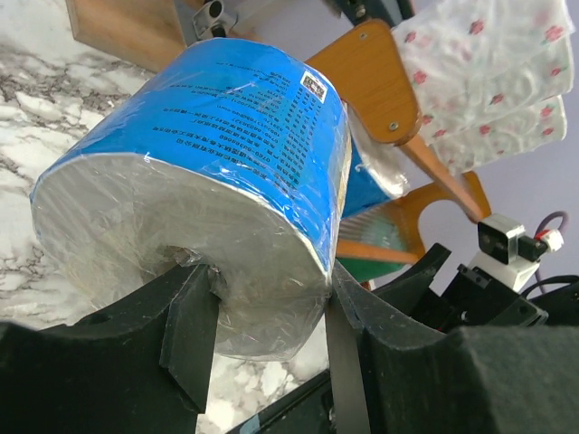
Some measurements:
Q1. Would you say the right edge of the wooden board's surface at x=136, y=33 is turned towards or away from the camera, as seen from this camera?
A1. away

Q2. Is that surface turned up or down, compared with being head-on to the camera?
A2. up

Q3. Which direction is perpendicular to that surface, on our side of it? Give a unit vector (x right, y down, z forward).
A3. x=0.79, y=-0.34, z=-0.50

